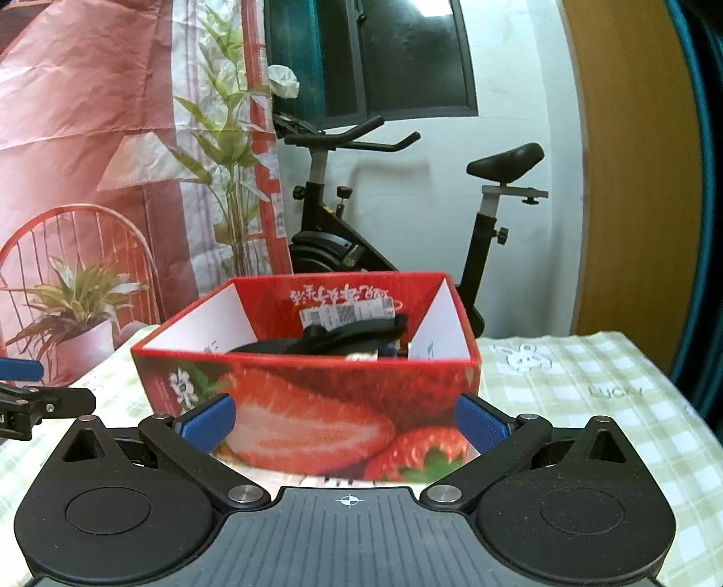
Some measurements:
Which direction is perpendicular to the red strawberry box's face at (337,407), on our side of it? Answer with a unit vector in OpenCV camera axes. [-0.14, 0.32, -0.94]
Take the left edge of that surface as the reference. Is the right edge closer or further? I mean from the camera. closer
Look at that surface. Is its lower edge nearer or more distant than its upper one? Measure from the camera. more distant
